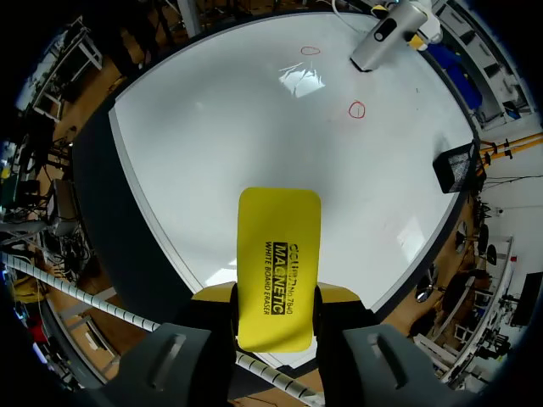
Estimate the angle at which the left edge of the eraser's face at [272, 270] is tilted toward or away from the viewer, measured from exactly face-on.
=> 1° toward
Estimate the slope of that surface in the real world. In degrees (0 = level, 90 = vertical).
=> 5°
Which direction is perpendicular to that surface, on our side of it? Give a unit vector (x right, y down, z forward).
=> [0.01, -0.14, -0.99]
